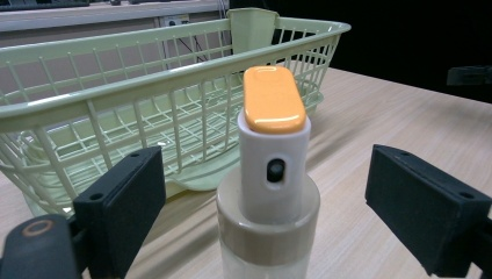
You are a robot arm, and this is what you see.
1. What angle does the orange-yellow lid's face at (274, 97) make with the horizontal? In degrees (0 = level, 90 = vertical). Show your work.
Normal (right, down, forward): (-0.01, -0.78, -0.62)
Up: (-0.02, -0.85, -0.53)
Result: 7°.
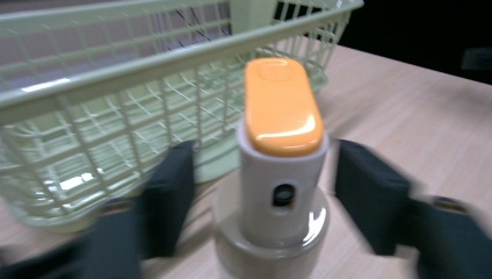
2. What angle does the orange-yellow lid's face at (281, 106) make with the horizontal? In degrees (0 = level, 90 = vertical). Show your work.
Normal (right, down, forward): (-0.02, -0.70, -0.72)
Up: (-0.01, -0.79, -0.61)
Result: 9°.
